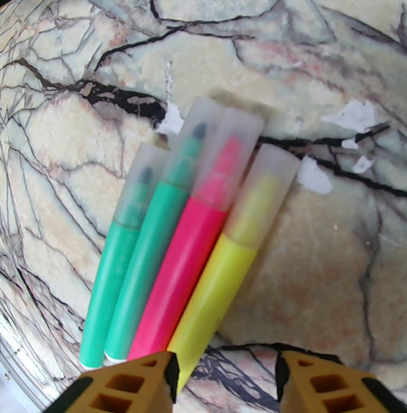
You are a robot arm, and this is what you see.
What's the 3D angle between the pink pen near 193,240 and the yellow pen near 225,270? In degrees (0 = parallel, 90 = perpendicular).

1°

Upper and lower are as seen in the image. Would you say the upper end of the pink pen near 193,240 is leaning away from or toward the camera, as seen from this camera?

Toward

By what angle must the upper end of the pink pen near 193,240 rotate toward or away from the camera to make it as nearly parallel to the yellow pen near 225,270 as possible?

0°

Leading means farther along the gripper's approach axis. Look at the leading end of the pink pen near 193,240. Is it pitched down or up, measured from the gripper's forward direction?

Up

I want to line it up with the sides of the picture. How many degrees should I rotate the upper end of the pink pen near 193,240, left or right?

Turn it left by 23°

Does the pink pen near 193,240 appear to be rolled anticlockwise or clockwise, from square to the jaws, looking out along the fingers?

Clockwise

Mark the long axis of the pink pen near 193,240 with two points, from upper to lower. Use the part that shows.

250,113 and 142,365

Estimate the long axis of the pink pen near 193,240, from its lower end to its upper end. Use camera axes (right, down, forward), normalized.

[0.40, -0.91, -0.11]

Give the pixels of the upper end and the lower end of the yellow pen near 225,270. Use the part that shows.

282,149 and 167,386

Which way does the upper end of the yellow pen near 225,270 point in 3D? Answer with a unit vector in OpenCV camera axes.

[0.41, -0.91, -0.11]

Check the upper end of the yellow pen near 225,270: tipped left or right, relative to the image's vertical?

Right

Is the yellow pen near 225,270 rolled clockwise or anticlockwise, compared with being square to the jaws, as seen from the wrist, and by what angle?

Clockwise by 27°

